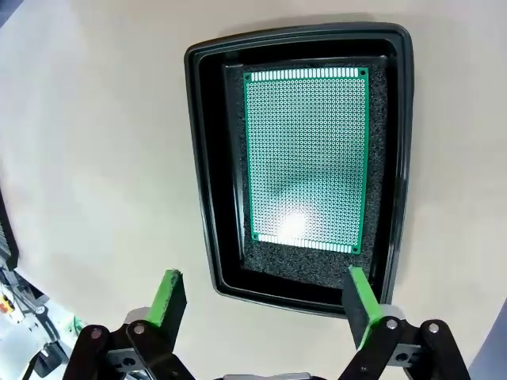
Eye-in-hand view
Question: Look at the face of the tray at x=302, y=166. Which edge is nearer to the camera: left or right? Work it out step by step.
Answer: Normal (right, down, forward): x=-0.41, y=0.28, z=-0.87
Result: the right edge

